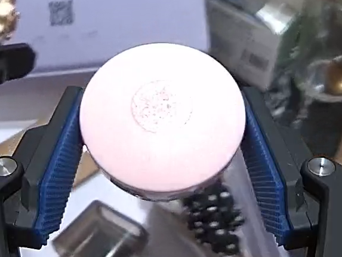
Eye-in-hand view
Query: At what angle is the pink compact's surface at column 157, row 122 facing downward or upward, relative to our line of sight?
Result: 19 degrees up
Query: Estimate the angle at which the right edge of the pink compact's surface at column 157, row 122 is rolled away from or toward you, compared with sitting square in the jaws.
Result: 1 degree toward
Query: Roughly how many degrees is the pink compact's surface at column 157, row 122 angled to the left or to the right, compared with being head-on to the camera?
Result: 2 degrees left
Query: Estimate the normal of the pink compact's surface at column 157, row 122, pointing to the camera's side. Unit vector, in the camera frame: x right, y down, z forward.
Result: [0.00, -0.31, -0.95]
